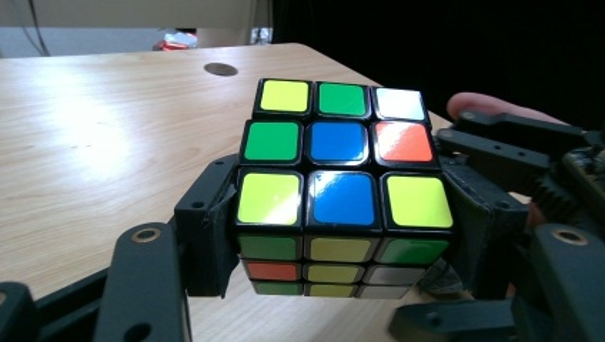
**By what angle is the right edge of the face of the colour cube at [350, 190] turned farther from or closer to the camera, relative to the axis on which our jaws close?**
0°

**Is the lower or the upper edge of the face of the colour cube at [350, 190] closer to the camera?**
lower

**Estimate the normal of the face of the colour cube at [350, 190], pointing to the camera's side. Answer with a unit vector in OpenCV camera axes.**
[0.00, -0.54, -0.84]

